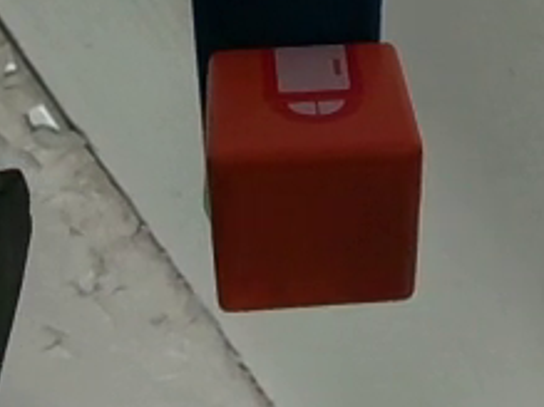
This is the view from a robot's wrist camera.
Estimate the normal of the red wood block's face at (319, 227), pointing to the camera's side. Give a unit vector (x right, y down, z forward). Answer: (0.04, 0.62, -0.79)
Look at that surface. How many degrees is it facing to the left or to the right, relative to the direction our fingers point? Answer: Right by 5 degrees.
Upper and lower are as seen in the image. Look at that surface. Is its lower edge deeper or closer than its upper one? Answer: Deeper.
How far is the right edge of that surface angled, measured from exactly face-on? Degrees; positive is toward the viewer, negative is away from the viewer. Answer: -6
